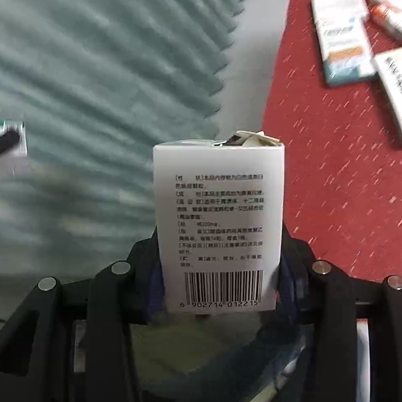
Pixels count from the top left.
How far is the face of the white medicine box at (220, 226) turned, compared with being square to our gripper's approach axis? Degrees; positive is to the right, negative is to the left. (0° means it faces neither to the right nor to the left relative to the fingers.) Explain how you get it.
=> Normal (right, down, forward): [-0.04, 0.19, -0.98]
Fingers: [0.07, -0.44, 0.90]
Result: 2
